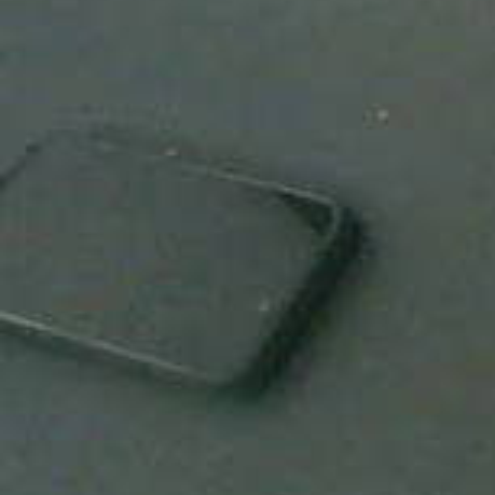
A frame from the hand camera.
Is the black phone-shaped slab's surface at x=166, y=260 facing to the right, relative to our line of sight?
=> No.
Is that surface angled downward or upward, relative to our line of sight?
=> Up.
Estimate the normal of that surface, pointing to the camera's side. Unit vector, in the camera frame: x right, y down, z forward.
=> [-0.57, -0.47, -0.67]
